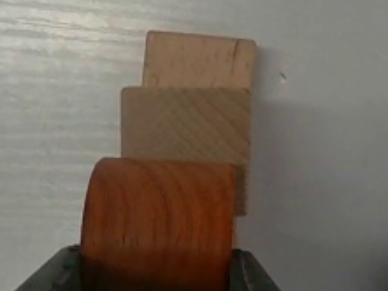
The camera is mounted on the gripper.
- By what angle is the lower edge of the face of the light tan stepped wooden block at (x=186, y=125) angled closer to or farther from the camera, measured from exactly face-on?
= Closer by 6°.
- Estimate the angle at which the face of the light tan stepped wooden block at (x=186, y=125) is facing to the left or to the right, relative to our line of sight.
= Left by 4°.
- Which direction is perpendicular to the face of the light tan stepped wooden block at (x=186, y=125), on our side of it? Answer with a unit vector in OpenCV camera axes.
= [-0.07, -0.08, -0.99]
